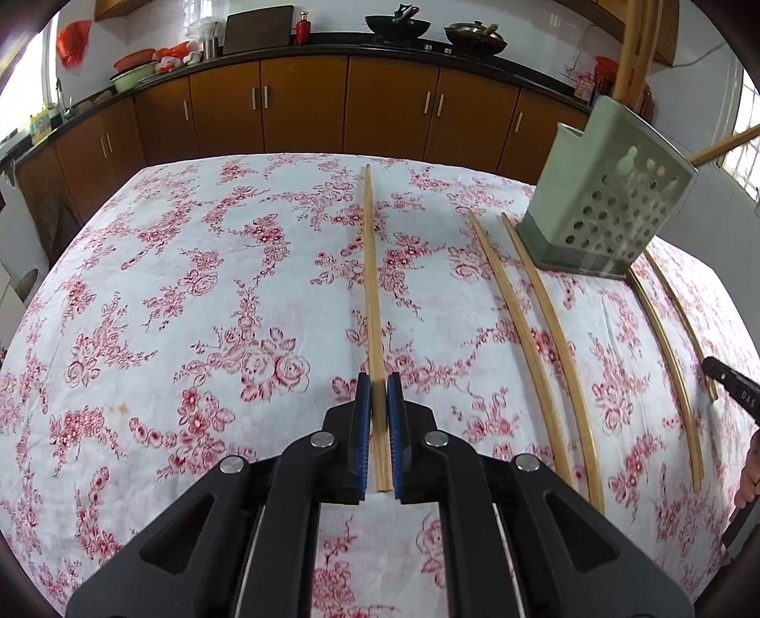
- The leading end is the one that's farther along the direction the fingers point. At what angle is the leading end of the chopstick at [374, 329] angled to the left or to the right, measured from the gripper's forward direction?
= Left by 4°
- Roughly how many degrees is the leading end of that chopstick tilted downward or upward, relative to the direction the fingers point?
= Up by 36°
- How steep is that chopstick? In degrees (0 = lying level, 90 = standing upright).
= 0°
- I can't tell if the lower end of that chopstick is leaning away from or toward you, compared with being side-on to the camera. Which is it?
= Toward
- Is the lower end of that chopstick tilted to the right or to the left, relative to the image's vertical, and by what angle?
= Right by 3°
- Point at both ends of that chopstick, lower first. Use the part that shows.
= [384, 492] and [365, 164]
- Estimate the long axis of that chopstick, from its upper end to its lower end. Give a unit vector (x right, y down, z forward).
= x=0.06, y=0.78, z=-0.62
